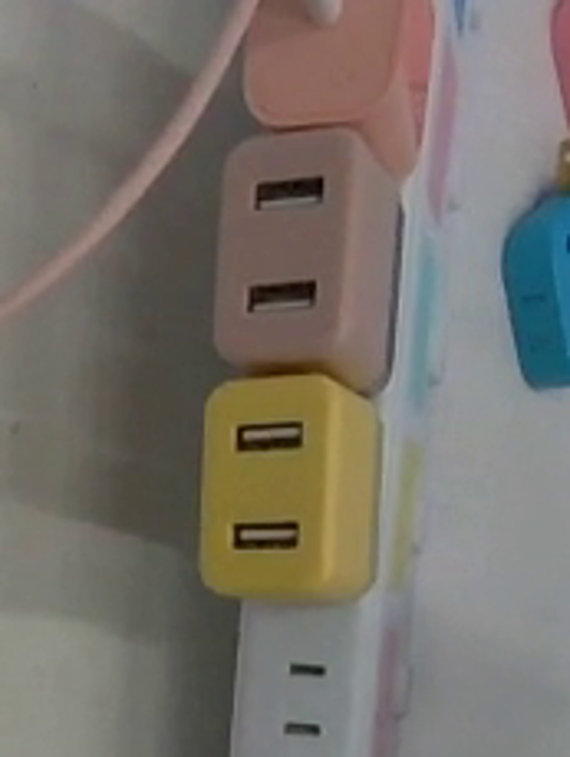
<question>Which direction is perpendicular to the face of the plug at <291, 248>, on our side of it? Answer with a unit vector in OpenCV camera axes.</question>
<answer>x=-0.22, y=-0.17, z=-0.96</answer>
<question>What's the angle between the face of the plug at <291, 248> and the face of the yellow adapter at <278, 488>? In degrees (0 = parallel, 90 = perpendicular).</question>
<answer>6 degrees</answer>
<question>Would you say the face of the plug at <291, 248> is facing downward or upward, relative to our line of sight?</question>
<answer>up</answer>
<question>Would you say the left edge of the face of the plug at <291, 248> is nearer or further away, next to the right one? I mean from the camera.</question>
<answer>further away</answer>
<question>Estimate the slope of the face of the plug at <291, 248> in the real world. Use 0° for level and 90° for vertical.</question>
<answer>67 degrees</answer>
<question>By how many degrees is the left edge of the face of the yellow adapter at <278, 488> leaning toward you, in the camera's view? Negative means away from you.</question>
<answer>-13</answer>
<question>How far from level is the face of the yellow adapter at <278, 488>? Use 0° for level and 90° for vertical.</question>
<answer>67 degrees</answer>
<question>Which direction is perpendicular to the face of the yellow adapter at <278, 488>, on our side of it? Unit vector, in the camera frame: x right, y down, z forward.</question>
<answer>x=-0.23, y=-0.06, z=-0.97</answer>
